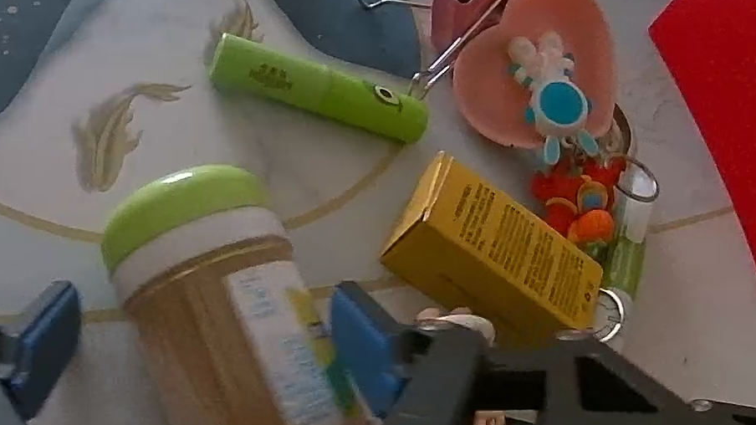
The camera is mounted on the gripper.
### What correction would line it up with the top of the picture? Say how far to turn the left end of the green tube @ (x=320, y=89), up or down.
turn it 19° down

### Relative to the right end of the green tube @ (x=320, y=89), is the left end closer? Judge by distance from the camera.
yes

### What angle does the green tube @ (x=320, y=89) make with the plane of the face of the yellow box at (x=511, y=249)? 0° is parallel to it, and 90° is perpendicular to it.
3°

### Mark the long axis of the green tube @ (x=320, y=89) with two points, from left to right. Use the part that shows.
(x=214, y=54) and (x=425, y=126)

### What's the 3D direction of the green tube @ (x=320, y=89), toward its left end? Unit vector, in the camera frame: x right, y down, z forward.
(-0.88, -0.27, -0.40)

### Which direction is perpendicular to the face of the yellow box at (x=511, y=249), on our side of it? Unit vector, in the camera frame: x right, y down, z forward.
(0.44, -0.44, -0.78)

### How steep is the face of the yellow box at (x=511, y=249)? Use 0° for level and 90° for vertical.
2°

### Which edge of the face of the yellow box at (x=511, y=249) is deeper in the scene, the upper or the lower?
the upper edge

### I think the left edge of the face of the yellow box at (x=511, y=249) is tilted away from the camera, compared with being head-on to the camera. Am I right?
no

